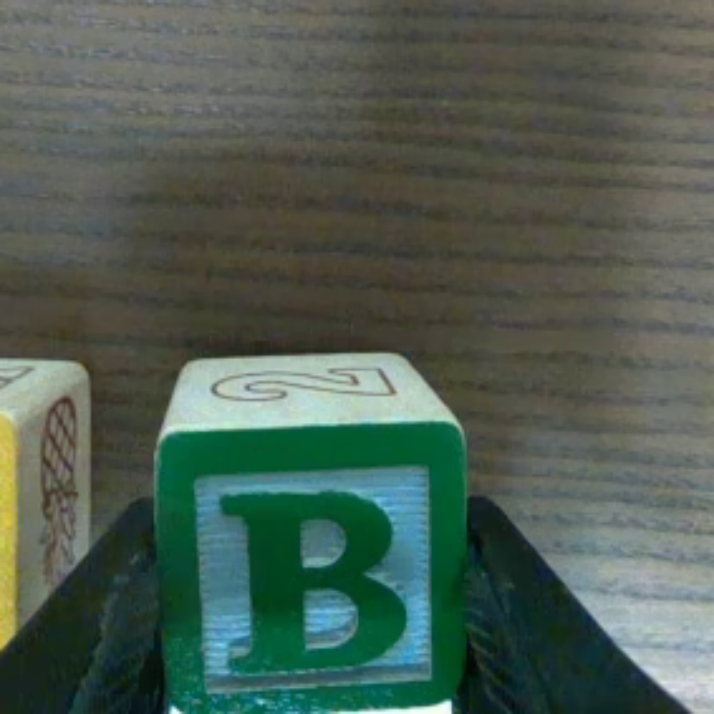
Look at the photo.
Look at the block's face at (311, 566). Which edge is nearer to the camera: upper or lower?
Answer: Upper
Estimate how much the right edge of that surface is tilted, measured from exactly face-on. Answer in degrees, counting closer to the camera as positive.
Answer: -6
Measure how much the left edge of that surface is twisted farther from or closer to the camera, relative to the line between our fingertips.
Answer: Closer by 4 degrees
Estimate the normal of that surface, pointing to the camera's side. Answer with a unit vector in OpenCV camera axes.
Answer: x=0.15, y=0.17, z=-0.97
